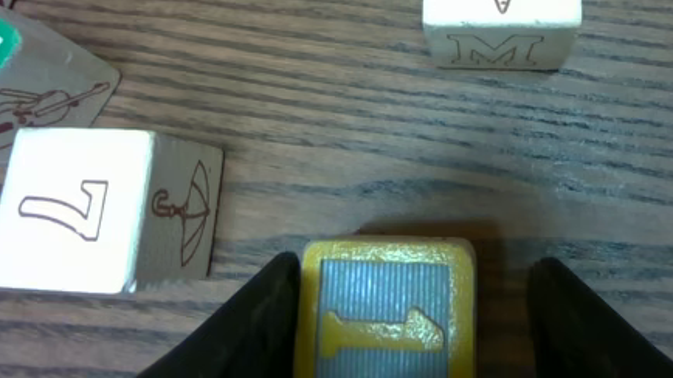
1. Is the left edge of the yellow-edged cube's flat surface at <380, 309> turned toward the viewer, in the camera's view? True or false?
false
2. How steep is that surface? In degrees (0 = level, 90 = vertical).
2°
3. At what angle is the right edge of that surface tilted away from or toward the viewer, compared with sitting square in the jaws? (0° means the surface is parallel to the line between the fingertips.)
6° toward
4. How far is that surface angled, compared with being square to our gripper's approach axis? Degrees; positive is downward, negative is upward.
-40
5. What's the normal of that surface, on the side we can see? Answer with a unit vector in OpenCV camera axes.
(-0.28, -0.10, -0.95)
